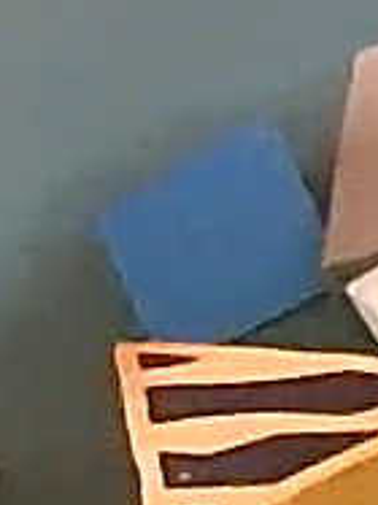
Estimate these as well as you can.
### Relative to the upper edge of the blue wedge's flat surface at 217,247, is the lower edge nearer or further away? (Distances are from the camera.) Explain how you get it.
Normal (right, down, forward): x=-0.24, y=-0.21, z=-0.95
Result: nearer

